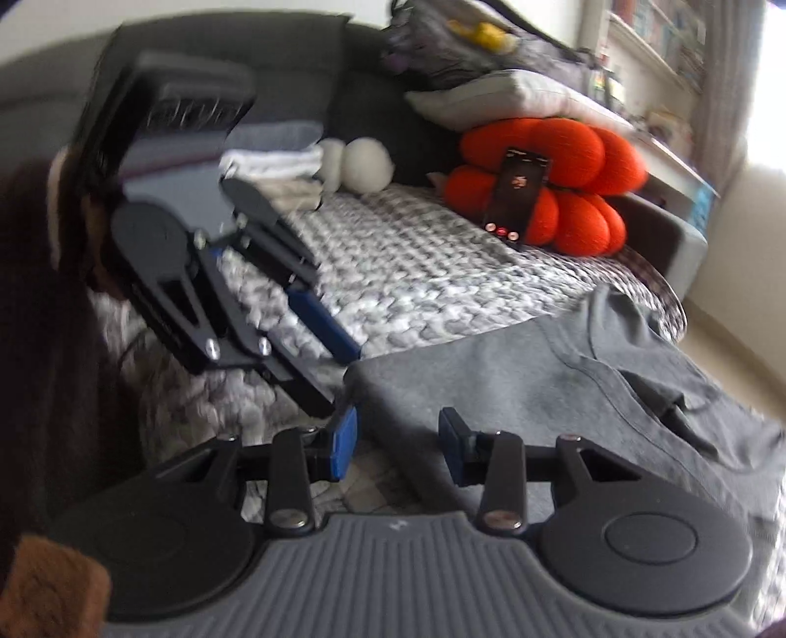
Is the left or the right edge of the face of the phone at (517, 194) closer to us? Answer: the right edge
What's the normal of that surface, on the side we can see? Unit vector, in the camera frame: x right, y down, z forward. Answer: [-0.51, 0.14, -0.85]
